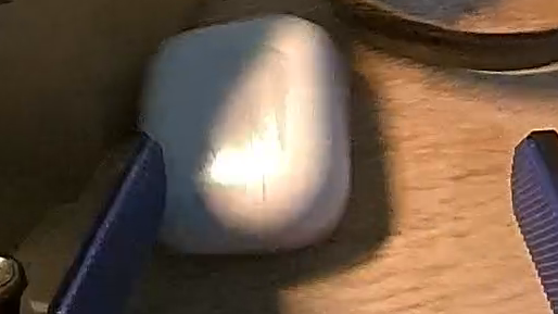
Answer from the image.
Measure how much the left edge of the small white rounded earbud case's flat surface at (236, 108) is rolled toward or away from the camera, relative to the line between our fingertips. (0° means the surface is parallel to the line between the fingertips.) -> Away by 10°
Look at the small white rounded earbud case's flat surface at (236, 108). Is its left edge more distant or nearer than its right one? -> More distant
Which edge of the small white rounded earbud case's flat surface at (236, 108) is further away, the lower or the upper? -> Upper
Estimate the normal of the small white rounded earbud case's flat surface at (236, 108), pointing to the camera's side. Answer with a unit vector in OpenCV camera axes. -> x=-0.24, y=-0.43, z=-0.87
